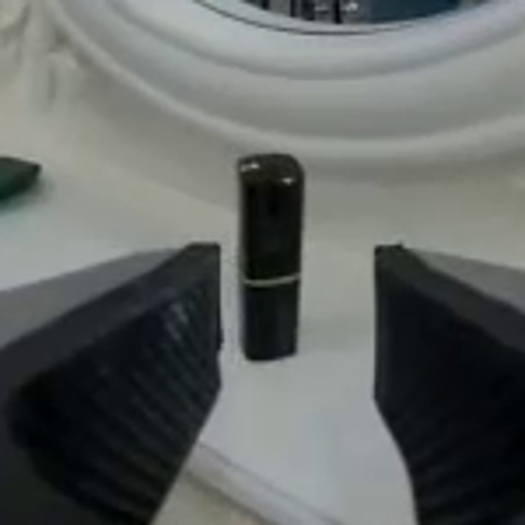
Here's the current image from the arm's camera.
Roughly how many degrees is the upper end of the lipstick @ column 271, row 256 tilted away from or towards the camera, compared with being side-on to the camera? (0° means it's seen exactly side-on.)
Towards the camera by 36°.
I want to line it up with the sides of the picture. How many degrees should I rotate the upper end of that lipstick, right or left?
0°.
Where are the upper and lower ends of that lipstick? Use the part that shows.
column 271, row 155 and column 271, row 362
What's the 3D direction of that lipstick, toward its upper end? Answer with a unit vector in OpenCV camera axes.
(-0.01, -0.82, -0.57)
